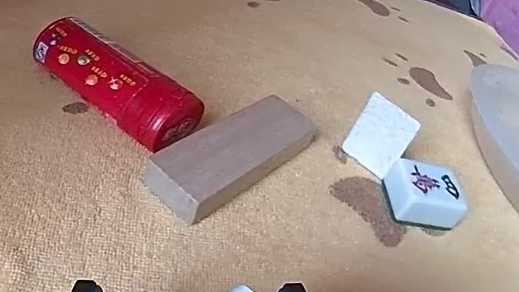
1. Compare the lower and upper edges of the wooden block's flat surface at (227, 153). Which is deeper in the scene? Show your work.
Normal (right, down, forward): [0.33, -0.71, -0.62]
Result: the upper edge
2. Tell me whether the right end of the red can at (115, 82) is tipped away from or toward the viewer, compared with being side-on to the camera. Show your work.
Ends: right (188, 138); left (43, 28)
Axis, left to right (right, down, forward): [0.78, 0.57, -0.27]
Result: toward the viewer
